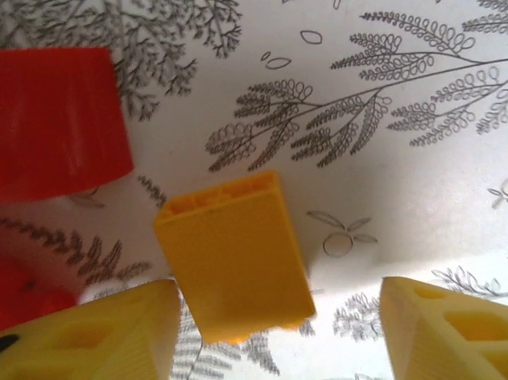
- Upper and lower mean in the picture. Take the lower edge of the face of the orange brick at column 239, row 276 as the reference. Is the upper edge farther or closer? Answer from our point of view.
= closer
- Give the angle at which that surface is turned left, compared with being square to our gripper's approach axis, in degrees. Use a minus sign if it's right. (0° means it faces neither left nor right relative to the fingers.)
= -3
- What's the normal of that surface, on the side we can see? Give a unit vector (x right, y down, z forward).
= x=-0.01, y=0.33, z=-0.94
